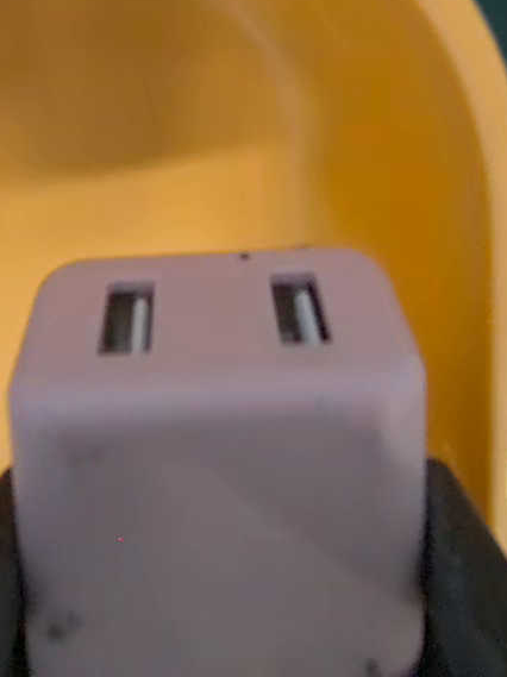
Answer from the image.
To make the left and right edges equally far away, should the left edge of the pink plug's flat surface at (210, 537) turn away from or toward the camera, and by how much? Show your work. Normal (right, down, forward): x=0.07, y=0.49, z=-0.87
Result: Turn it away from the camera by 2 deg
